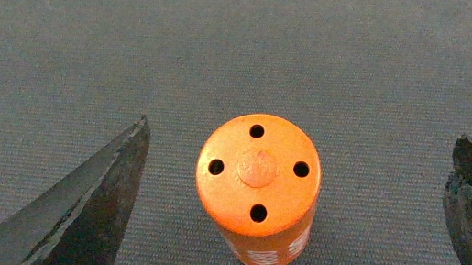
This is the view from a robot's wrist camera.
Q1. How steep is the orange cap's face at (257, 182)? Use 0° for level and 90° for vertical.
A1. 1°

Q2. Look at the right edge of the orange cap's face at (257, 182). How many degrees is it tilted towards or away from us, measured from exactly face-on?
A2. towards by 2°

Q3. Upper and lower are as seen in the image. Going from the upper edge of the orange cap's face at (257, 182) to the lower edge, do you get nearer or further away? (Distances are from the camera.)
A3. nearer

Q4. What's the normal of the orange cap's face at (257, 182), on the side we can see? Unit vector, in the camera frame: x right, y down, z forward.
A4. [-0.08, -0.49, -0.87]

